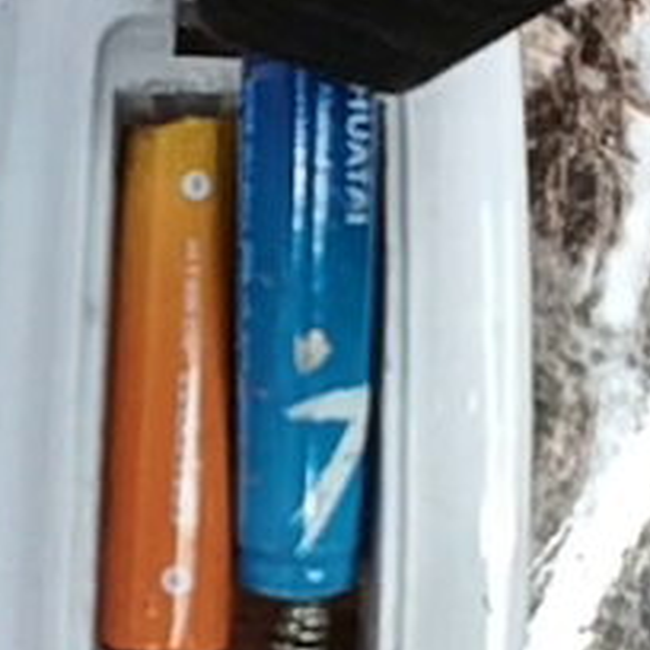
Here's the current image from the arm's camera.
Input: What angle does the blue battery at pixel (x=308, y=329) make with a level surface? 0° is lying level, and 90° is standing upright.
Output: 6°
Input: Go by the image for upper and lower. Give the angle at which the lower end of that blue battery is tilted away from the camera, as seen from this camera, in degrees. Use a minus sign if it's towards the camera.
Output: -5
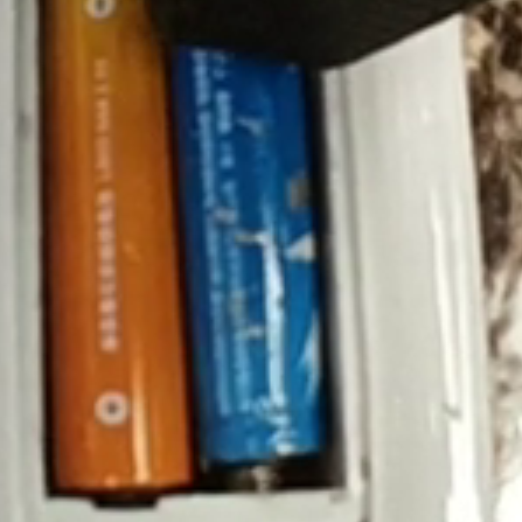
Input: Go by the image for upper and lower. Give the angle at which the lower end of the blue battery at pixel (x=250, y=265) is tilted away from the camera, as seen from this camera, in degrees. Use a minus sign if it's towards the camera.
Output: -7
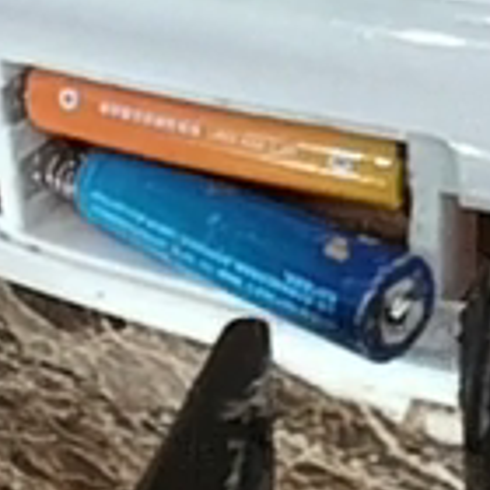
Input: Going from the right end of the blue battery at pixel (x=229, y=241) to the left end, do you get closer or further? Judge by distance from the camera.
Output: further
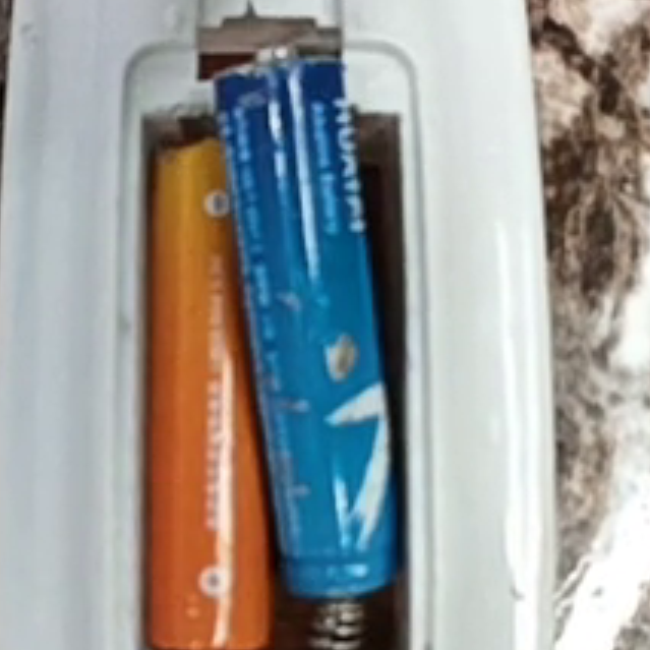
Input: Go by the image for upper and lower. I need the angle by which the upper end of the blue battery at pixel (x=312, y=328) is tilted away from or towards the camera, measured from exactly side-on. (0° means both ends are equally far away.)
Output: towards by 2°
